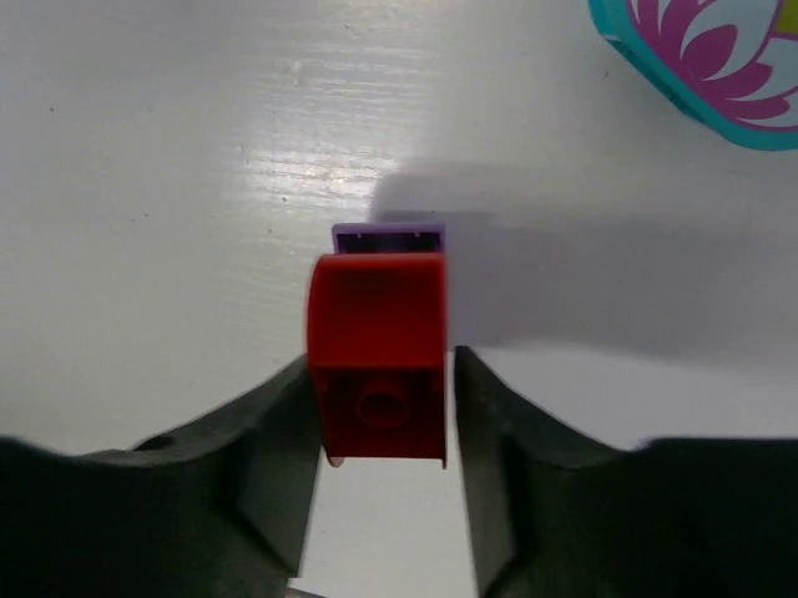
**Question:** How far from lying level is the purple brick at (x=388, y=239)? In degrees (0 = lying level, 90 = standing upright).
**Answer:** 10°

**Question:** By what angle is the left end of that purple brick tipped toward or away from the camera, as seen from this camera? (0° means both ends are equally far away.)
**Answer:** away by 5°

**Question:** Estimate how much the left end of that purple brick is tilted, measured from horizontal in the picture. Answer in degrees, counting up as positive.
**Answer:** 0

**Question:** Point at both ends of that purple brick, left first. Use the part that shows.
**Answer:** (x=332, y=239) and (x=444, y=239)

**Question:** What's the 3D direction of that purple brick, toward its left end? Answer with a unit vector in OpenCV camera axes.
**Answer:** [-1.00, -0.01, 0.06]

